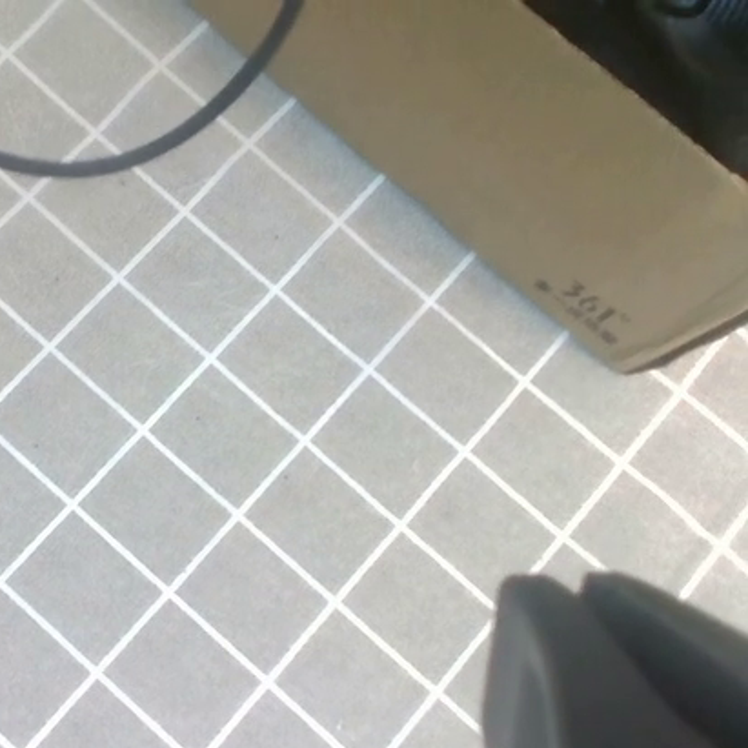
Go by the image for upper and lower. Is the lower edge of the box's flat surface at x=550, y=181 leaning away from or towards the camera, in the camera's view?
Away.
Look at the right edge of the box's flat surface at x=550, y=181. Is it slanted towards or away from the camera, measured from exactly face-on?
Towards.
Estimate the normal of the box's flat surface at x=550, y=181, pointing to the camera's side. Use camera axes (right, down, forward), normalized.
[-0.62, 0.70, -0.36]
